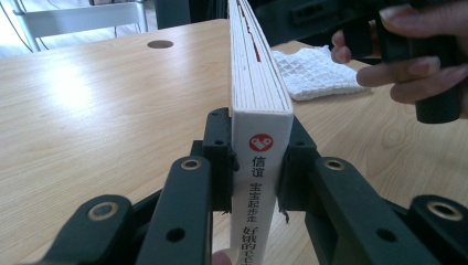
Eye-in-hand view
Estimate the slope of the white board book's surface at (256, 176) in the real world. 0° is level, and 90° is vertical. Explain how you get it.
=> Normal (right, down, forward): x=-0.03, y=0.49, z=-0.87
Up: x=0.06, y=-0.78, z=-0.62
Result: 81°.
